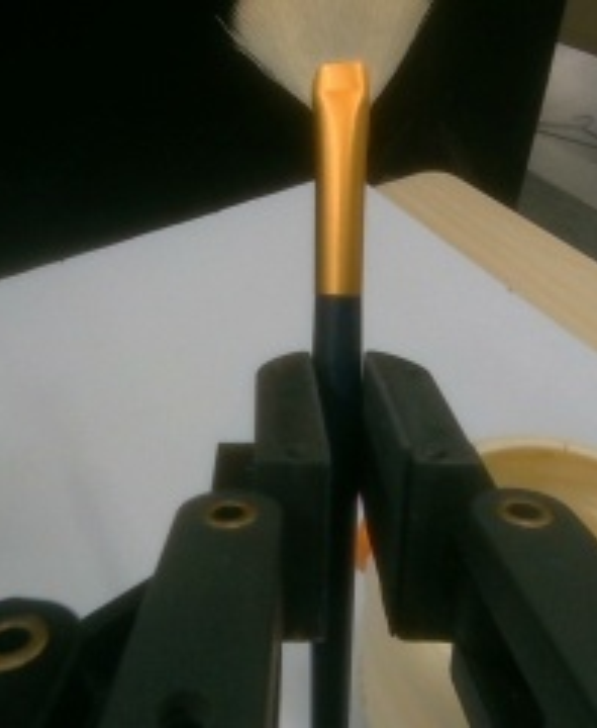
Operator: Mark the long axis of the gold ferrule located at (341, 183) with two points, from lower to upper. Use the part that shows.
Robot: (339, 295) and (343, 62)
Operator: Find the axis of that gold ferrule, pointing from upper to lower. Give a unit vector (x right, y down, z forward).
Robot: (-0.01, 0.99, 0.14)
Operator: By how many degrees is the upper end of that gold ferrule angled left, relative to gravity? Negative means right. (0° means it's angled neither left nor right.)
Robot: 0
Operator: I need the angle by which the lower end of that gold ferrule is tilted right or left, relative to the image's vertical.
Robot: 1° left
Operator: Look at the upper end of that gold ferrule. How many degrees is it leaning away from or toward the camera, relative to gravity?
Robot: 35° away
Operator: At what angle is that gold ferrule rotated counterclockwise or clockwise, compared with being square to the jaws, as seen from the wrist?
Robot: 0°
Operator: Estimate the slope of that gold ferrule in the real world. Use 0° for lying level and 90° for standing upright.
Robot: 55°
